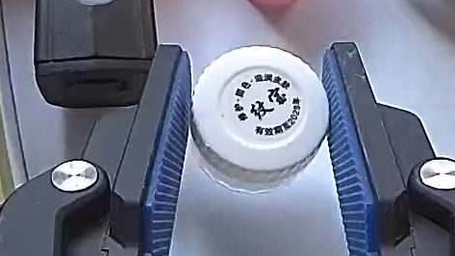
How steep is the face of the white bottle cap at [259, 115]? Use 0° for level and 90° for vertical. 7 degrees
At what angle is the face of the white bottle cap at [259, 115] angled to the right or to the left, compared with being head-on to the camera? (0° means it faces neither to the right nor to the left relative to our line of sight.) to the right by 5 degrees
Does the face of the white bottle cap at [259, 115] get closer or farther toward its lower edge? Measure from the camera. closer
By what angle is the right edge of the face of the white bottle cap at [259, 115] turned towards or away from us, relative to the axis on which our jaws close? away from us by 3 degrees
